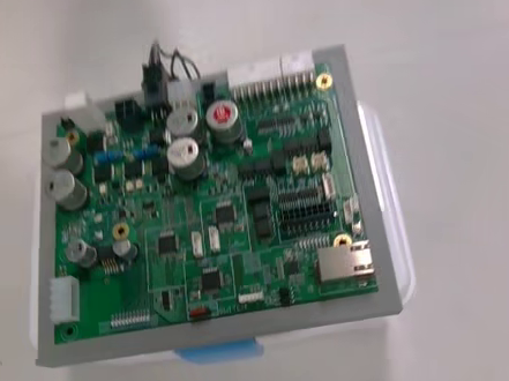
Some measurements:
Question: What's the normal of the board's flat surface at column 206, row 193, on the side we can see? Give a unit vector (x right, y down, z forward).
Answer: (-0.19, -0.44, -0.88)

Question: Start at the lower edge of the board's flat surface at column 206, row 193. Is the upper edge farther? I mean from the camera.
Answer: Yes.

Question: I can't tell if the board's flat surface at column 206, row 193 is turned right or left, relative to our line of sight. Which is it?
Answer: Left.

